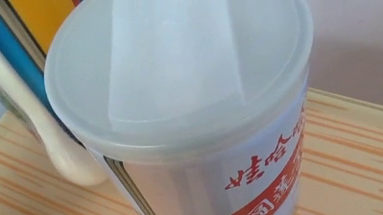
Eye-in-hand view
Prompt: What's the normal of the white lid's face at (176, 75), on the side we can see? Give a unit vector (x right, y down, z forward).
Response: x=-0.24, y=-0.52, z=-0.82

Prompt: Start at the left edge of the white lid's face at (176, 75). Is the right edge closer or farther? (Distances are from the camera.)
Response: Closer

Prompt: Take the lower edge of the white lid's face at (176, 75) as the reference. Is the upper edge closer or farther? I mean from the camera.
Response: Farther

